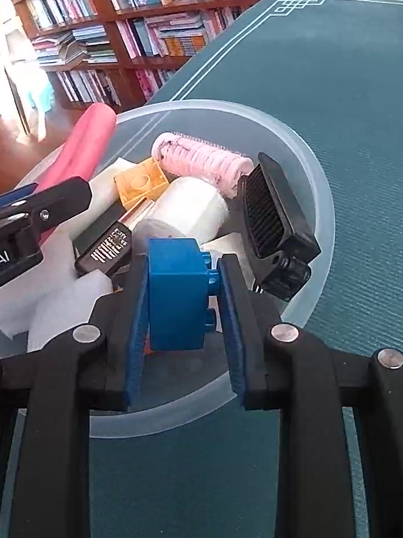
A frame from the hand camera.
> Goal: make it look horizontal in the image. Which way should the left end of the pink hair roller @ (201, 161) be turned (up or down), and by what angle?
turn it down by 19°
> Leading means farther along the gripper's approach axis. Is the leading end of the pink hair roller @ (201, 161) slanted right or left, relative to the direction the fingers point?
left
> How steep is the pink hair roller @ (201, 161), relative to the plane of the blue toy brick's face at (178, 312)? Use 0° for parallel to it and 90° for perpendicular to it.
44°
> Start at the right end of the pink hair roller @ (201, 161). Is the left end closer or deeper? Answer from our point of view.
deeper
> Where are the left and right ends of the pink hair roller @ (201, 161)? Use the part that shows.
(152, 145) and (250, 178)
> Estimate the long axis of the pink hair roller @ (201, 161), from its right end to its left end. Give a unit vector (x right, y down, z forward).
x=-0.76, y=-0.43, z=0.49
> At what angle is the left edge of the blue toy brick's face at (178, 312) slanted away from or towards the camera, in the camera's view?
towards by 1°
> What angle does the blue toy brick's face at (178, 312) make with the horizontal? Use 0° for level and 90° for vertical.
64°
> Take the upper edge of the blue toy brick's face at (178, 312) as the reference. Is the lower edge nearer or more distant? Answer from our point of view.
more distant
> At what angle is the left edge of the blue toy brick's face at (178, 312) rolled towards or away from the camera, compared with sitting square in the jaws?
towards by 1°
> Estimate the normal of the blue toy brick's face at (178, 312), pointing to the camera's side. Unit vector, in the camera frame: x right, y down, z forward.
x=0.08, y=0.48, z=-0.87
